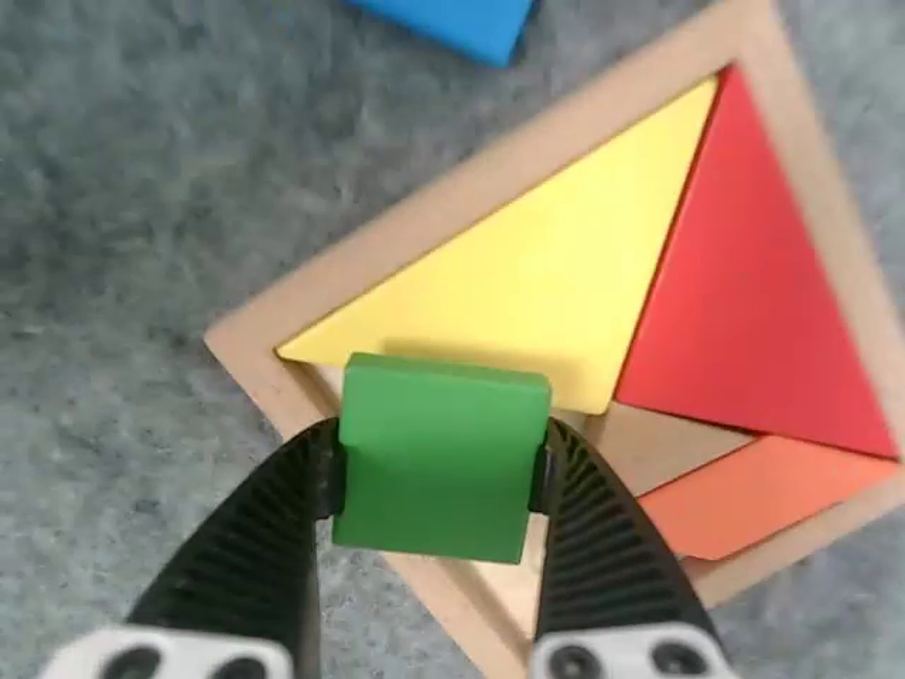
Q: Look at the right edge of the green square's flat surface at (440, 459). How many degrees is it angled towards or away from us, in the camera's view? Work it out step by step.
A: Normal (right, down, forward): x=0.05, y=0.27, z=-0.96
Result: Away by 2°
